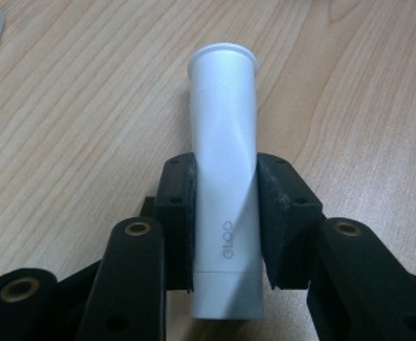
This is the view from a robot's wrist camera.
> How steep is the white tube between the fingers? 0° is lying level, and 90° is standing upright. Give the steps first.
Ends: lower column 230, row 319; upper column 221, row 43
Axis, upper to lower (right, down, forward): [0.02, 0.96, -0.29]
Up: [0.03, -0.40, -0.92]
Result: 7°.
